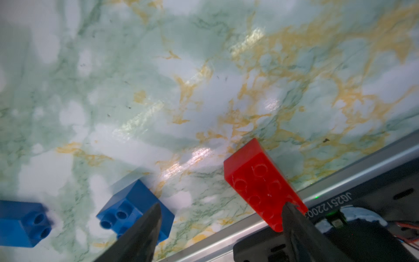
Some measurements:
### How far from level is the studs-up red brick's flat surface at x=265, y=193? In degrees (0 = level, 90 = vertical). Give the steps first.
Normal (right, down, forward): x=-0.04, y=0.30, z=-0.95
Up: x=-0.06, y=0.37, z=-0.93
Result: 5°

